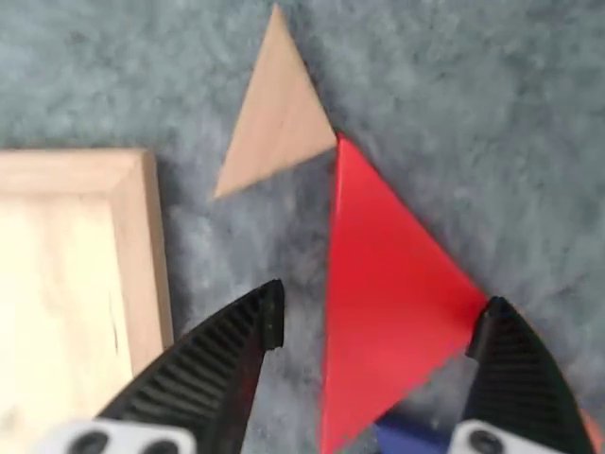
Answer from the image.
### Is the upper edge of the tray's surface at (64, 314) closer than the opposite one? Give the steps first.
Normal (right, down, forward): x=0.00, y=0.28, z=-0.96
Result: Yes.

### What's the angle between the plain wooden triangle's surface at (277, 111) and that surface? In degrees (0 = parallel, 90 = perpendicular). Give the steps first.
Normal (right, down, forward): x=-0.06, y=0.29, z=-0.96
Other normal: x=0.00, y=0.28, z=-0.96
Result: 3 degrees.

